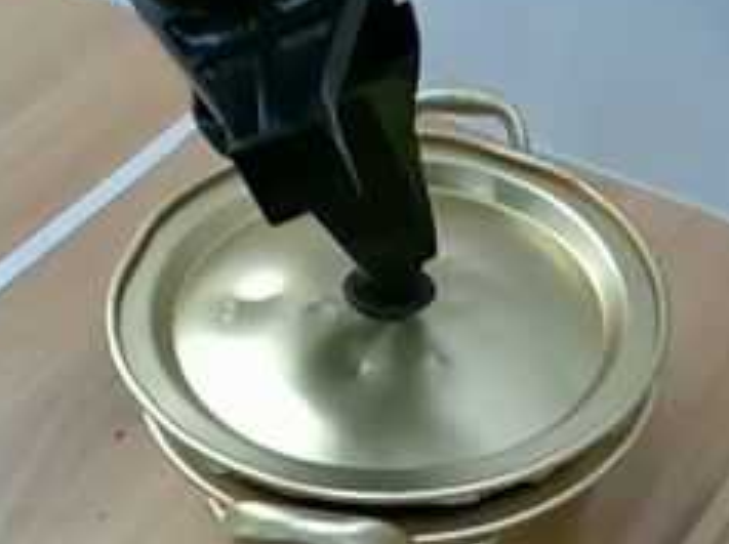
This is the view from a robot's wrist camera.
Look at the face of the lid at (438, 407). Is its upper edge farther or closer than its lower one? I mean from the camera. farther
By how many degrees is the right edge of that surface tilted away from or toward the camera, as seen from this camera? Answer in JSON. {"direction": "away", "degrees": 4}
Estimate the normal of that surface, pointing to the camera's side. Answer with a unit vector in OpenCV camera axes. x=0.01, y=-0.77, z=-0.63
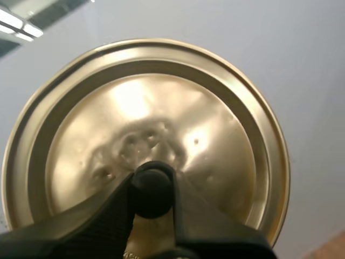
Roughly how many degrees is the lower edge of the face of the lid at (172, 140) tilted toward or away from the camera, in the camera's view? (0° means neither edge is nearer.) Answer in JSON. {"direction": "away", "degrees": 4}
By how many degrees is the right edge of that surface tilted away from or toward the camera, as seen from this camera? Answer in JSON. {"direction": "away", "degrees": 1}
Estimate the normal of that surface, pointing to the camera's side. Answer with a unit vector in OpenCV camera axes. x=0.02, y=0.02, z=-1.00
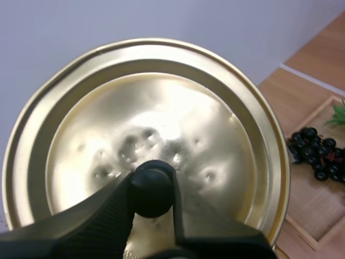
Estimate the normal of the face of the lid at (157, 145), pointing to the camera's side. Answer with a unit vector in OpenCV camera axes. x=0.01, y=-0.09, z=-1.00
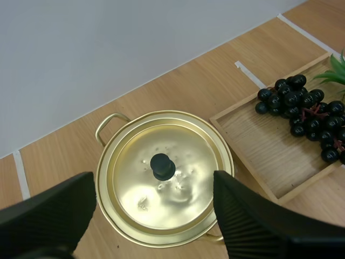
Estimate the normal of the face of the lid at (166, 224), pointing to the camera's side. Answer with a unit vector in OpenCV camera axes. x=-0.14, y=-0.45, z=-0.88
